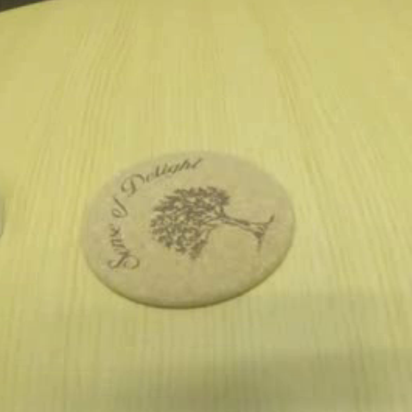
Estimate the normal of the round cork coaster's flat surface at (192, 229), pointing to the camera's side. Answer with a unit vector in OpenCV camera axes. [-0.08, -0.70, -0.71]
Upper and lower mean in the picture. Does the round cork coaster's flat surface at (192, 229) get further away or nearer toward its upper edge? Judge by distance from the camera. further away
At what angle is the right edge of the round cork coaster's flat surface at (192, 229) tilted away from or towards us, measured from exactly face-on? 8° towards
